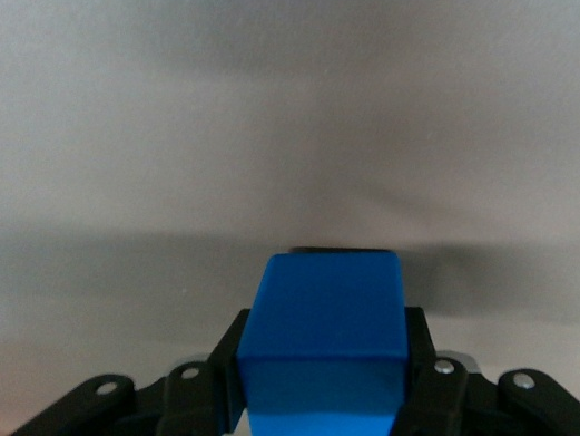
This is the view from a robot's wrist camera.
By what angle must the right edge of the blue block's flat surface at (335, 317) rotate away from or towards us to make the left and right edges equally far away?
turn it away from us by 7°

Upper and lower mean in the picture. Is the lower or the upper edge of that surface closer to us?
lower

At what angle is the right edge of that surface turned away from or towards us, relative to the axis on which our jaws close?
towards by 2°

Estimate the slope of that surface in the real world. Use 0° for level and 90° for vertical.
89°

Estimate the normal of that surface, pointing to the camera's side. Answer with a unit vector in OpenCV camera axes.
x=-0.13, y=-0.85, z=-0.52

